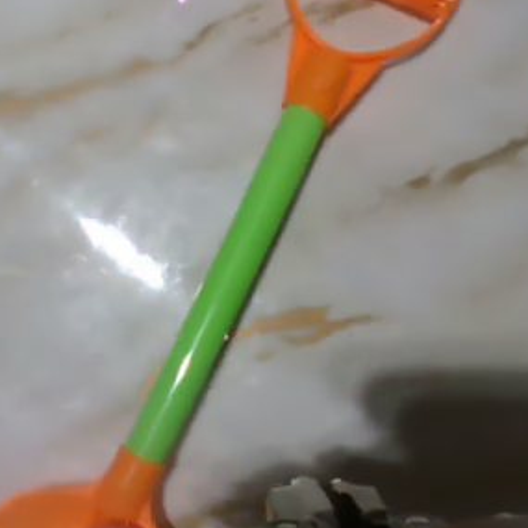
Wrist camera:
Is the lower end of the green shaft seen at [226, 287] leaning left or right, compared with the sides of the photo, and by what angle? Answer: left by 26°
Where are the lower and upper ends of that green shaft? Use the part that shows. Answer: [144, 458] and [311, 110]
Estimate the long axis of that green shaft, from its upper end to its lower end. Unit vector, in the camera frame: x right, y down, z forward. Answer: [-0.43, 0.90, -0.04]
